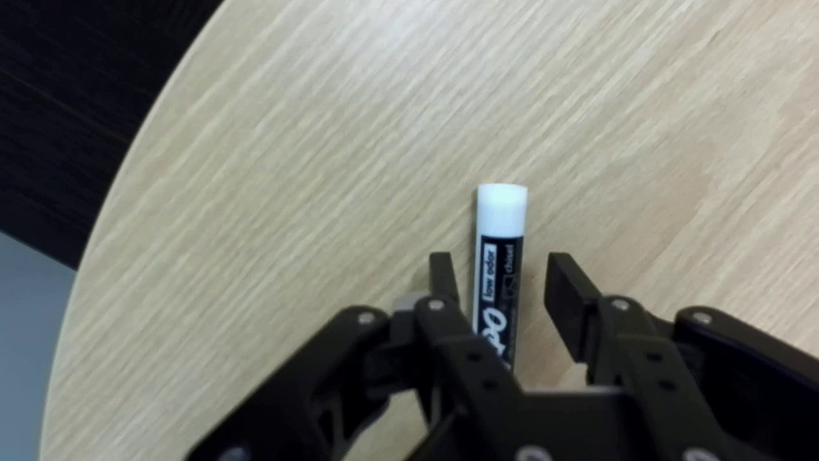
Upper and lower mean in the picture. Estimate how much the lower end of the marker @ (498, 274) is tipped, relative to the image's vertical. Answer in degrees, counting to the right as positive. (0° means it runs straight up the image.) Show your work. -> Ends: lower (494, 367); upper (501, 183)
Result: -2
